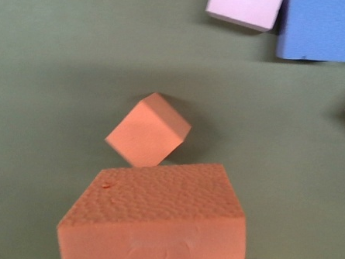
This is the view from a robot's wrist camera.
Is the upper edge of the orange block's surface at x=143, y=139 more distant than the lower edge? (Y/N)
N
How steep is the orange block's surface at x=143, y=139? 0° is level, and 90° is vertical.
0°
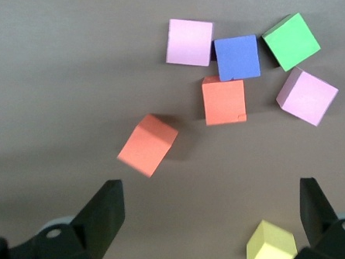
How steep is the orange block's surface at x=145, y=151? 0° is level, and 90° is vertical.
0°
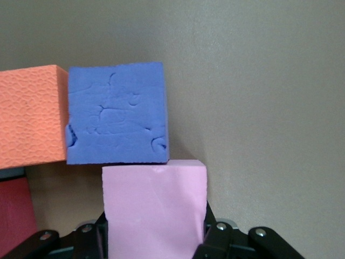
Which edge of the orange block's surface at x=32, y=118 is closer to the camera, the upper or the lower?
lower
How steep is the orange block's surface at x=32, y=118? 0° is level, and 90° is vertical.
1°
